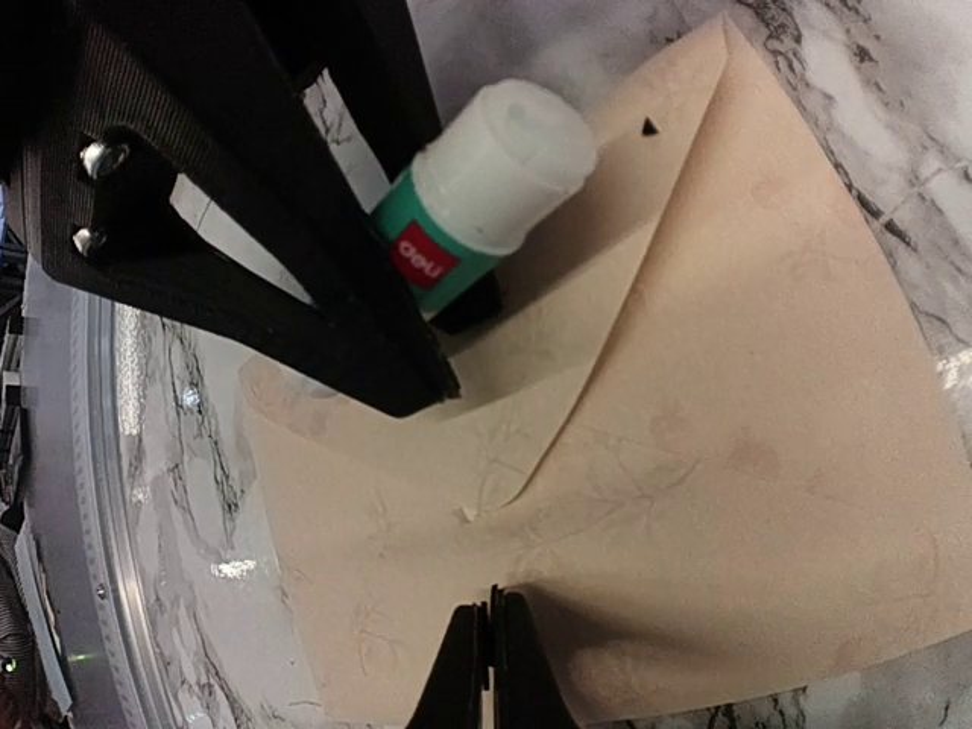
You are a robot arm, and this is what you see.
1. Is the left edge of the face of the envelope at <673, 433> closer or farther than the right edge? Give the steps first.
Normal (right, down, forward): (-0.54, -0.08, -0.84)
Result: farther
